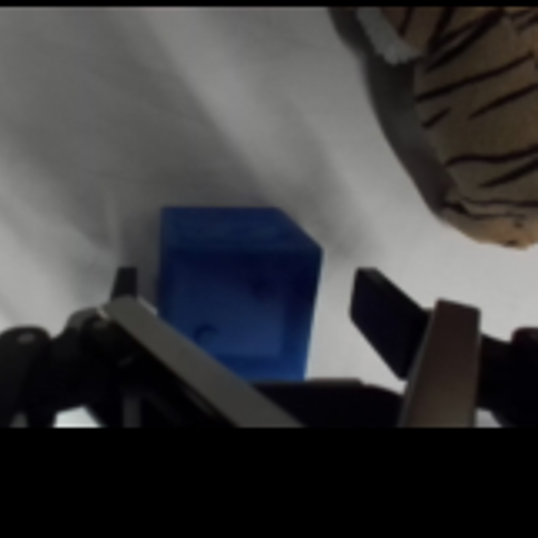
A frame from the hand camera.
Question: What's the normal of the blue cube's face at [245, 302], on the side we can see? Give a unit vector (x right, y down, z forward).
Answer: [0.26, 0.39, -0.89]

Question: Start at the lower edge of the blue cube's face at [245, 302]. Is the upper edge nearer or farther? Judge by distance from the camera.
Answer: nearer

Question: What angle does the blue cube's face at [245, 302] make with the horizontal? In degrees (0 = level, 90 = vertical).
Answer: 1 degree

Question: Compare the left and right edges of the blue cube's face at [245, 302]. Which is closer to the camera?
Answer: left

